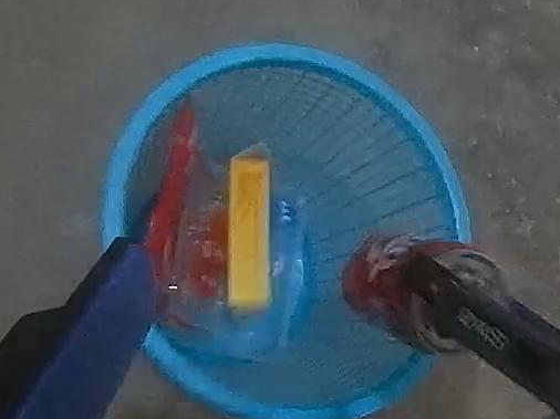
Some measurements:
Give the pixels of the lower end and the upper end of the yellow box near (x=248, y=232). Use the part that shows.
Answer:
(x=248, y=313) and (x=249, y=151)
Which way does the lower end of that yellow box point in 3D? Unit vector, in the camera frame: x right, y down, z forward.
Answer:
[-0.01, 0.97, -0.24]
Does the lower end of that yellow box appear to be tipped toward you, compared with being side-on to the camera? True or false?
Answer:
True.
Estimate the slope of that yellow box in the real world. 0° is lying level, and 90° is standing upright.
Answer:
2°.
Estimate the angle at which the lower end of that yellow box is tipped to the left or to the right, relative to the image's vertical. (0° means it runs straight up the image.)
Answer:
0°.
